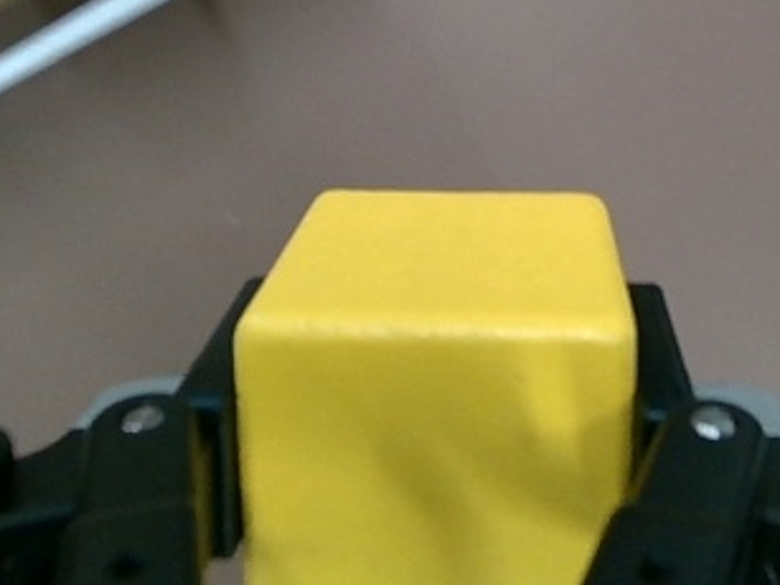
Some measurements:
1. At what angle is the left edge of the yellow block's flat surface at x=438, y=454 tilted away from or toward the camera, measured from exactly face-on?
away by 4°
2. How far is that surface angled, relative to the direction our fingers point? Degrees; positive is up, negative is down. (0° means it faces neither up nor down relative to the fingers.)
-2
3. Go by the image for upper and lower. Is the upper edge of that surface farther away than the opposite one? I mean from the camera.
no
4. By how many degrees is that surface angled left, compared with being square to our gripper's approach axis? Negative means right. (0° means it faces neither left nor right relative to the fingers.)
-1
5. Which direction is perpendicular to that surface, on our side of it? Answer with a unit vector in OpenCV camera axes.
(-0.10, 0.44, -0.89)
